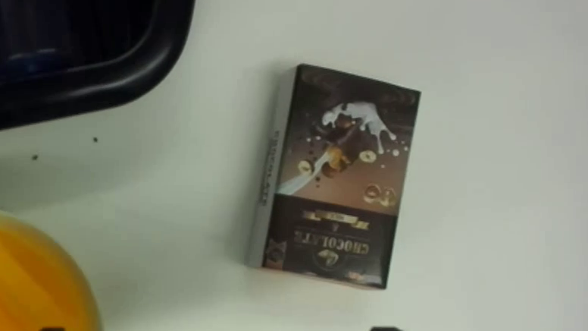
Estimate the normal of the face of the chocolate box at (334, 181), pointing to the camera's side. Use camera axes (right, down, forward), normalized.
(0.40, -0.14, -0.90)

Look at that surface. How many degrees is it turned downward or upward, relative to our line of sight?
7° up

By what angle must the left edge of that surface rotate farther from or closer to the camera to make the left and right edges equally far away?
turn it 28° farther from the camera

